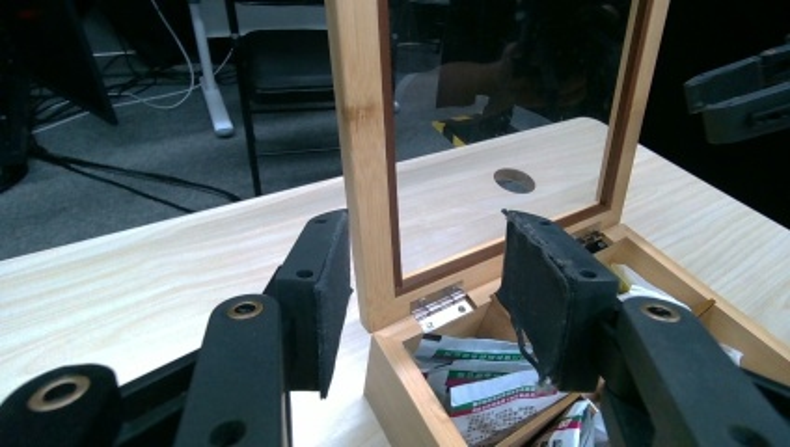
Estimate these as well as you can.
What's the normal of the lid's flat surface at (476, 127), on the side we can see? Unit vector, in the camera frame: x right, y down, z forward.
x=0.55, y=0.37, z=-0.75
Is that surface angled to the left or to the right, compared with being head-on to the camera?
right
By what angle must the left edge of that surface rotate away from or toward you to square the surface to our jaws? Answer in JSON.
{"turn": "away", "degrees": 33}
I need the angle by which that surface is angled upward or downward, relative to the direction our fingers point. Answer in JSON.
{"direction": "down", "degrees": 8}
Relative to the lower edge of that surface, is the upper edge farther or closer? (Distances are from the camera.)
closer
